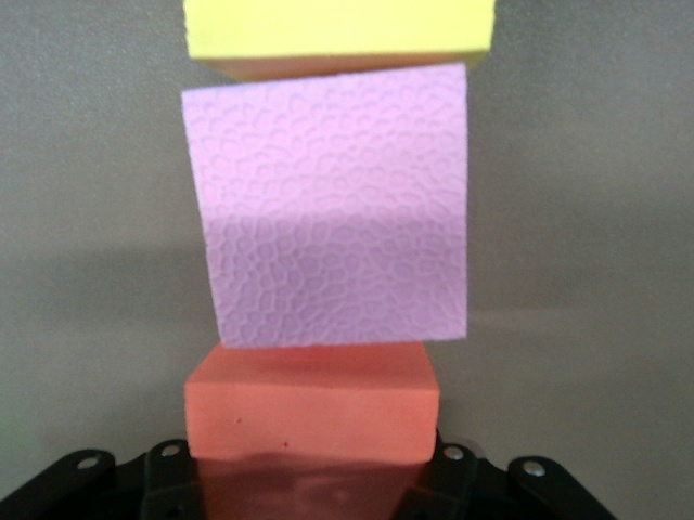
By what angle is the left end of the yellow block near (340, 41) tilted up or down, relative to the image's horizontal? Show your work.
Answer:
Ends: left (188, 44); right (491, 40)
Result: down by 1°
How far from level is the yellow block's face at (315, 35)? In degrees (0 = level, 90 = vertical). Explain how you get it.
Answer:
Normal (right, down, forward): (-0.07, 0.30, -0.95)
Up: (-0.08, 0.25, -0.96)
Result: 3°
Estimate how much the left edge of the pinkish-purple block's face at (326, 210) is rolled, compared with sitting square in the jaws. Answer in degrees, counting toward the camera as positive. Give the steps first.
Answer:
Normal (right, down, forward): (-0.05, 0.25, -0.97)
Line between the fingertips: (1.00, -0.02, -0.01)
Result: -3
